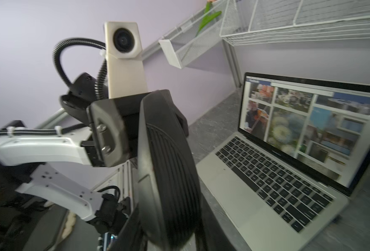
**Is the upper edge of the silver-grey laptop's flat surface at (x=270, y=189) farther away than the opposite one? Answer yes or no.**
Yes.

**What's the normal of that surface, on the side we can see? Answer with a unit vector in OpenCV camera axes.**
(-0.40, -0.69, -0.60)

